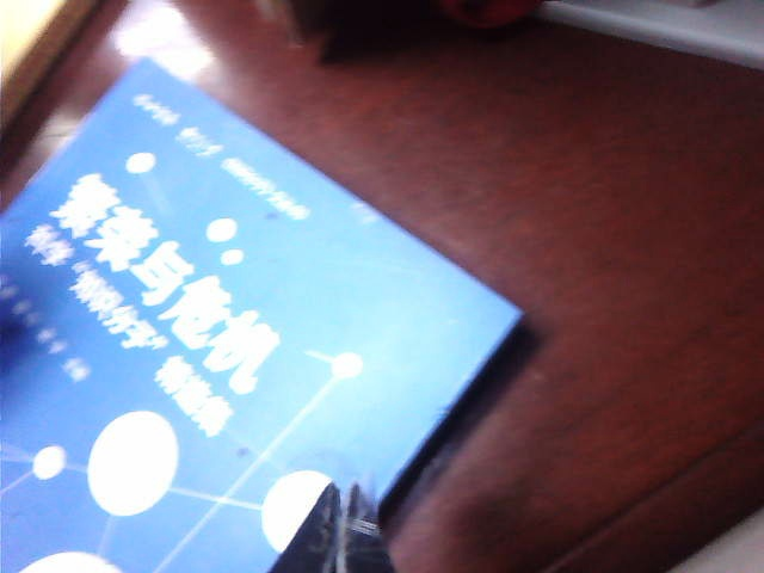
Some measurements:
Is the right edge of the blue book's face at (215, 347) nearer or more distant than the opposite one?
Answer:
nearer
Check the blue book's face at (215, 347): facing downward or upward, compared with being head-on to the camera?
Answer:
upward
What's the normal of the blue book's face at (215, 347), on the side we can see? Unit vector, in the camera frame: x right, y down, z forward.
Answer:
x=-0.23, y=-0.28, z=-0.93
